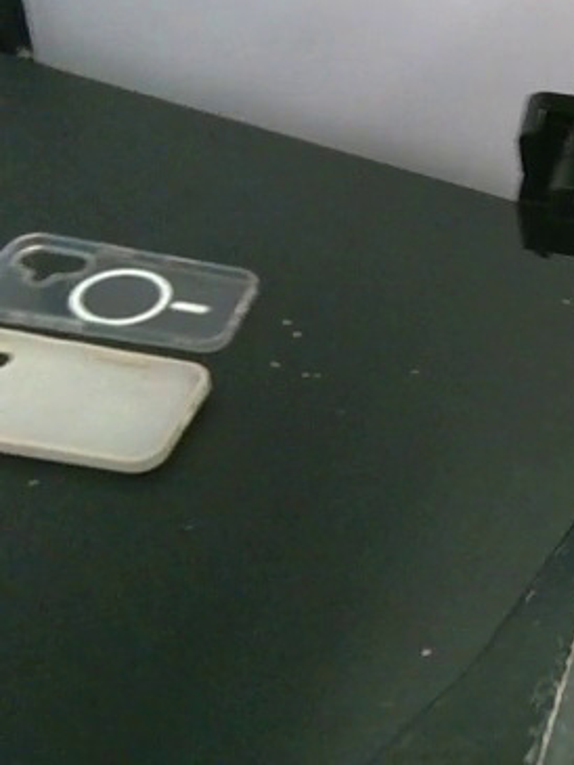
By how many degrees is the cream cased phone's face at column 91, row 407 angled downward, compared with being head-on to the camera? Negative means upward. -43
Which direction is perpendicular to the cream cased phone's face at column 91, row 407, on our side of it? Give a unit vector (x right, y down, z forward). (-0.06, -0.68, -0.73)
